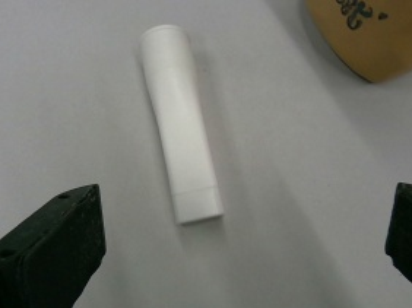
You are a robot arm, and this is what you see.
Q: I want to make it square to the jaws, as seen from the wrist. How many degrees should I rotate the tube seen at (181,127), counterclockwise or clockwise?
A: Turn it clockwise by 14 degrees
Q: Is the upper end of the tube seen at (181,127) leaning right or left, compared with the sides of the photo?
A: Left
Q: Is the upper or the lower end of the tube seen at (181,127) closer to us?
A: Lower
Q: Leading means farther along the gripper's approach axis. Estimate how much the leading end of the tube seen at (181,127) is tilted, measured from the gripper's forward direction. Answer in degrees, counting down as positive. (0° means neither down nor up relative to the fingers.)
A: -63
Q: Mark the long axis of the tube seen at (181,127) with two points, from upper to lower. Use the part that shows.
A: (160,25) and (201,220)
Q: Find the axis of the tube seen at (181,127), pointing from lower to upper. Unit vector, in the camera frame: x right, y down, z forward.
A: (-0.21, -0.95, 0.22)
